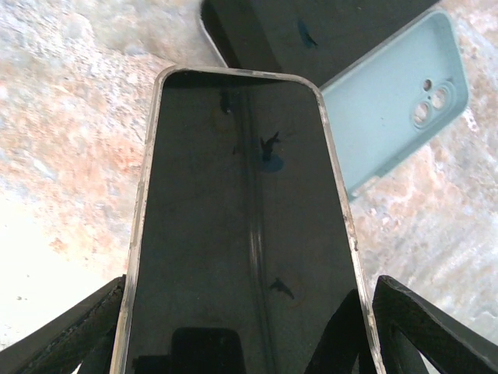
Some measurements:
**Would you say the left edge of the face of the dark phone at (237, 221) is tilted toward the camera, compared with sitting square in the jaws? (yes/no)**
Yes.

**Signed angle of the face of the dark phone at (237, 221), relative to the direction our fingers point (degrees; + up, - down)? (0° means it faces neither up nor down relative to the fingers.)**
42

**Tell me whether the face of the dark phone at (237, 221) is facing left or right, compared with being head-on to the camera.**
Right.

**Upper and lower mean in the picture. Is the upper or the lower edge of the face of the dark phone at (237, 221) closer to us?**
Lower.

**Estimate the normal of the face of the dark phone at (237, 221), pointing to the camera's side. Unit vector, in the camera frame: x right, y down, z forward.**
x=0.20, y=-0.26, z=-0.95

